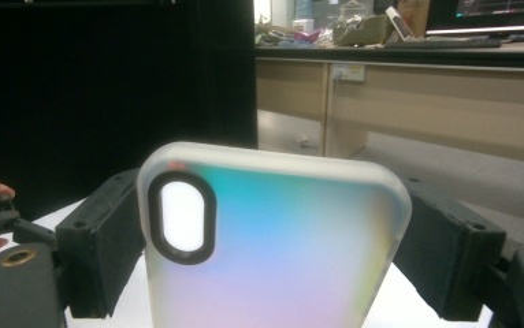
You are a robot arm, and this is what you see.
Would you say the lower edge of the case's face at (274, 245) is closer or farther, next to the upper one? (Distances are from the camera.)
Farther.

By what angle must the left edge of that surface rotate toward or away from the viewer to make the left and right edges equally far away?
Turn it away from the viewer by 2°.

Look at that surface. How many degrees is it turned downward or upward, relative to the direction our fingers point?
Downward by 8°.

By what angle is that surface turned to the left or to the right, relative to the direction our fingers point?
To the left by 5°.

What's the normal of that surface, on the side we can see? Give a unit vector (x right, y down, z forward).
(0.00, 0.42, -0.91)

